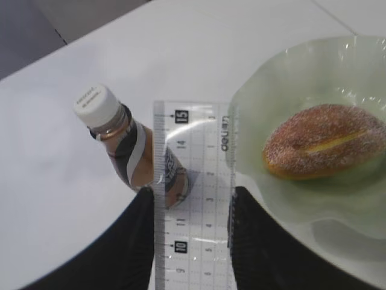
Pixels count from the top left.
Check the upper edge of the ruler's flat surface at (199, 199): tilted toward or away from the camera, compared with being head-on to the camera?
Toward.
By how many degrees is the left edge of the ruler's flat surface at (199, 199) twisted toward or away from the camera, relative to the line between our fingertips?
Away by 8 degrees.
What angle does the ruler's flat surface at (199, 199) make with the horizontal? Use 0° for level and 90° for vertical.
46 degrees.
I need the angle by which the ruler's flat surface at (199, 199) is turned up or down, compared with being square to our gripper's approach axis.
Up by 13 degrees.
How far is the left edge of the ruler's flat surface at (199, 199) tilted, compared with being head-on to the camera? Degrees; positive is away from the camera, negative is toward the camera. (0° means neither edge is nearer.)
6
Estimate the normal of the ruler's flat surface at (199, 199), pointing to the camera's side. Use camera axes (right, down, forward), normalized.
x=-0.11, y=0.23, z=-0.97
